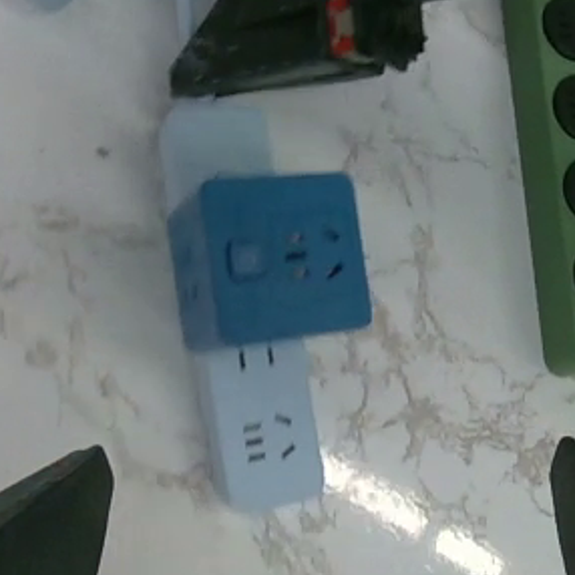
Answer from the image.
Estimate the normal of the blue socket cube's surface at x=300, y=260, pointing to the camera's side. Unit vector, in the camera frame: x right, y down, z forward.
[0.35, -0.11, -0.93]
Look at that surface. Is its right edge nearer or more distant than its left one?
more distant
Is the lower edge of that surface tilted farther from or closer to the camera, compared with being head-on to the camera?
closer
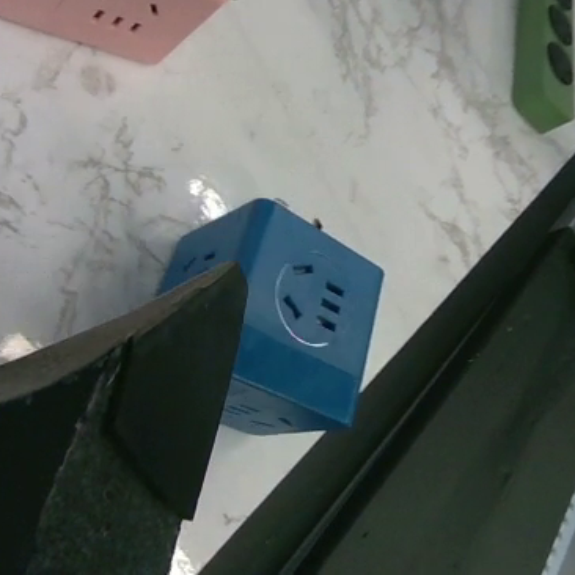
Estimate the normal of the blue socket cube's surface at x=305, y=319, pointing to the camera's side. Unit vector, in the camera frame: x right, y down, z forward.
[0.59, -0.18, -0.79]
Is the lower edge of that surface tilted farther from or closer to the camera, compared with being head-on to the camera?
closer
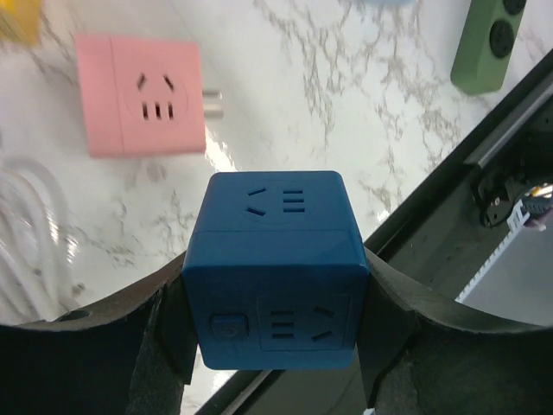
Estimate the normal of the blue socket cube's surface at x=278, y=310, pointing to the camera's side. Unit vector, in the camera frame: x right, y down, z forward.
[0.02, 0.50, -0.87]
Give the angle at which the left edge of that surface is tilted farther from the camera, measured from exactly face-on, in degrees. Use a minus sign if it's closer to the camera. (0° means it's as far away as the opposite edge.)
-2
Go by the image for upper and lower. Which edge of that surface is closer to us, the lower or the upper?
upper
